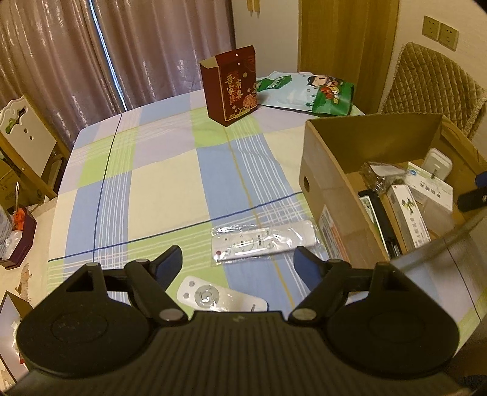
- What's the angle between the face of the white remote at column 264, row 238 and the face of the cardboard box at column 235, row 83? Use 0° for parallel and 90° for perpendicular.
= 89°.
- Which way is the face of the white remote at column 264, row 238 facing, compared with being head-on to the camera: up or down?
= Up.
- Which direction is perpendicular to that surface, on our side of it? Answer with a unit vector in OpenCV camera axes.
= [-0.16, -0.53, -0.83]
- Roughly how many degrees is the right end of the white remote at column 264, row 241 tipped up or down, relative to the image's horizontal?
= 11° up.
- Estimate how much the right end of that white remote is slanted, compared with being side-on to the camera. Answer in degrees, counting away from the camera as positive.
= 0
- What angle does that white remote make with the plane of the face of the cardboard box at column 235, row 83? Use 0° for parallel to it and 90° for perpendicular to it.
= 35°.
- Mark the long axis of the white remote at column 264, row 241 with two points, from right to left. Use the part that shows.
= column 315, row 230 and column 212, row 251
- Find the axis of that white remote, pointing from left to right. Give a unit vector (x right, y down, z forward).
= [0.98, -0.20, -0.06]
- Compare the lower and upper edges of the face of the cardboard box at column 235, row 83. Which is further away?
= The lower edge.
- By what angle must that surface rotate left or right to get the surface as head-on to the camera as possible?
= Turn it 42° left.
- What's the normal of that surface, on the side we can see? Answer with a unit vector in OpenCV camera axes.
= [0.67, 0.55, -0.50]
